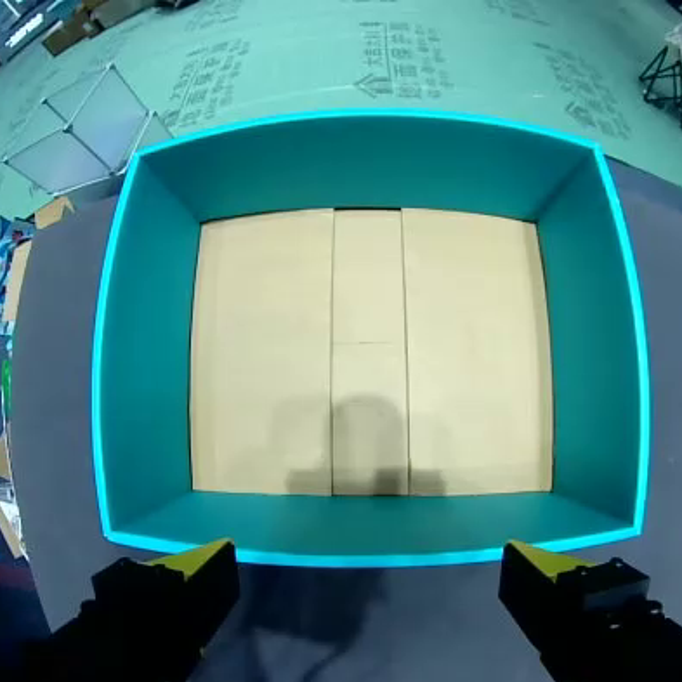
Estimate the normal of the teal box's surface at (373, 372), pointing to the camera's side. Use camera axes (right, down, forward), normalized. x=-0.09, y=-0.18, z=-0.98
